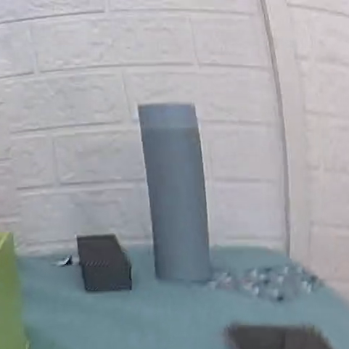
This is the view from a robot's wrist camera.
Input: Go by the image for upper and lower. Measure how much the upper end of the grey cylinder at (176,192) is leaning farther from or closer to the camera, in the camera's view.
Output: 6° closer
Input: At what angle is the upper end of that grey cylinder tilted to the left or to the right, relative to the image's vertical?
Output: 5° left
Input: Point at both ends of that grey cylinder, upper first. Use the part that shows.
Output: (165,102) and (182,283)
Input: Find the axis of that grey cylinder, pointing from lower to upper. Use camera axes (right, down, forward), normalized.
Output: x=-0.05, y=-1.00, z=-0.07
